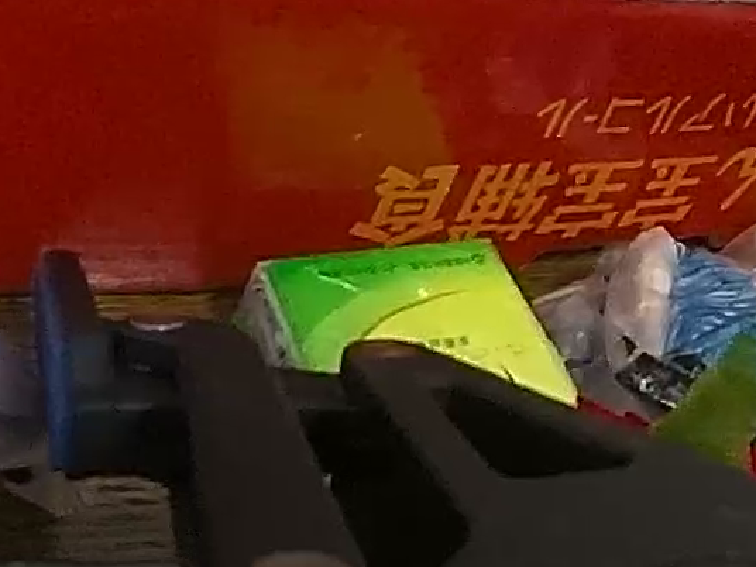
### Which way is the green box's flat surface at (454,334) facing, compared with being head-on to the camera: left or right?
Right

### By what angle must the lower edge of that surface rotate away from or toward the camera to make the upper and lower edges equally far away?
Turn it away from the camera by 46°

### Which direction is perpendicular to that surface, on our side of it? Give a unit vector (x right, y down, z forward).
[0.27, -0.72, -0.64]

